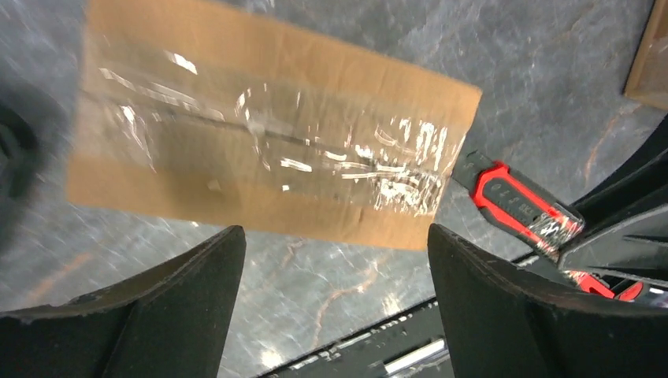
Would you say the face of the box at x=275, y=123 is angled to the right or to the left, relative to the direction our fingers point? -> Right
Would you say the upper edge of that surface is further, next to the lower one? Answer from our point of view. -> No
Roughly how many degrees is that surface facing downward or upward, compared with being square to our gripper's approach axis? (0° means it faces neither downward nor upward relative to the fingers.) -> Up by 30 degrees
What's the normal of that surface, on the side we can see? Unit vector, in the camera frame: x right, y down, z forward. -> x=0.22, y=0.34, z=-0.92
